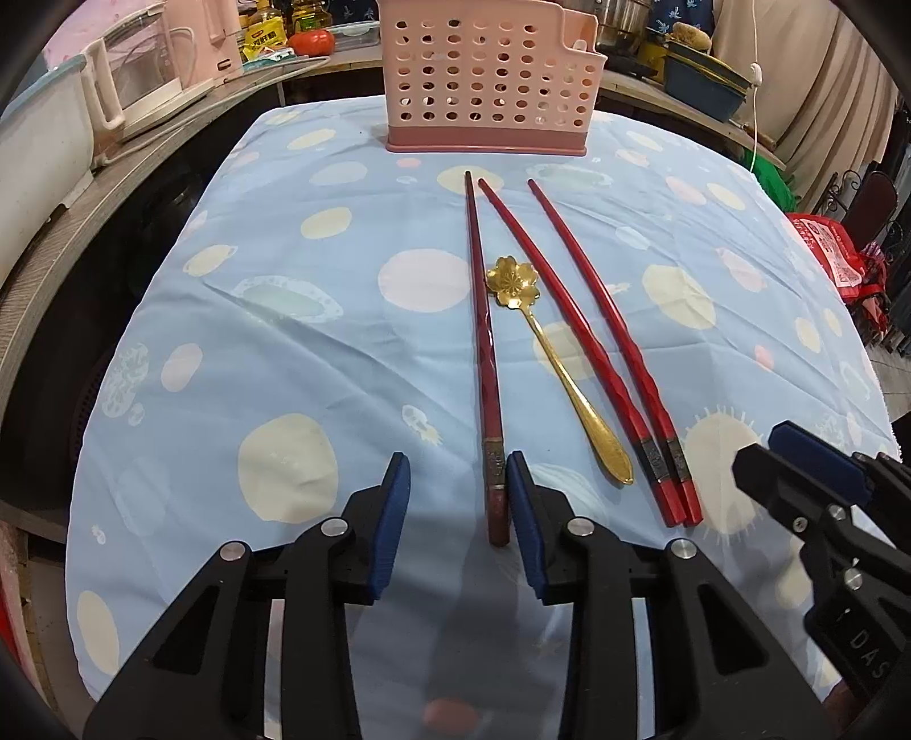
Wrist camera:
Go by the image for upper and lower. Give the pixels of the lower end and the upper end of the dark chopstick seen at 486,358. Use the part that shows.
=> 498,546 and 467,170
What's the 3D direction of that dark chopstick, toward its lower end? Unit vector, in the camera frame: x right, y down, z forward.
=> (0.02, 0.86, -0.51)
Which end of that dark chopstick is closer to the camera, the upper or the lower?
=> Lower.
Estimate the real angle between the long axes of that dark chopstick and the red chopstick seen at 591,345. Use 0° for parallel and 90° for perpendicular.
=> 16 degrees.
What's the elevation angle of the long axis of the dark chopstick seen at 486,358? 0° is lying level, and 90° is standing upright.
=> 1 degree.
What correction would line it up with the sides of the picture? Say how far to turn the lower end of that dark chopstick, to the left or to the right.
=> Turn it left by 5 degrees.
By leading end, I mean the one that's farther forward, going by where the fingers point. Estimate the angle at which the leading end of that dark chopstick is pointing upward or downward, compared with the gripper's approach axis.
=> Up by 44 degrees.
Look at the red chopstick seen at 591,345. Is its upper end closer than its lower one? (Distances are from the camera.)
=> No.
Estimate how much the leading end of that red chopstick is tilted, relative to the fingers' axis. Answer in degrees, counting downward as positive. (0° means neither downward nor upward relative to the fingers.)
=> -44
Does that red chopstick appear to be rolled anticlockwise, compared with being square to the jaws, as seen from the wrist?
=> Yes.
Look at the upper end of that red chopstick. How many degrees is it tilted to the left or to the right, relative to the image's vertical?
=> Left by 30 degrees.
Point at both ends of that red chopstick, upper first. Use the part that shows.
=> 479,179 and 678,525
